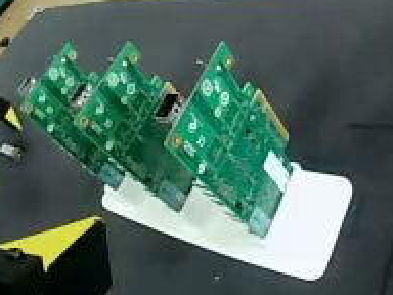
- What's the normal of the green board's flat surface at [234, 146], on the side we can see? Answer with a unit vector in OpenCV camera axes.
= (0.76, 0.16, -0.63)
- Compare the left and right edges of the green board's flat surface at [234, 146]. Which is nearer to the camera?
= left
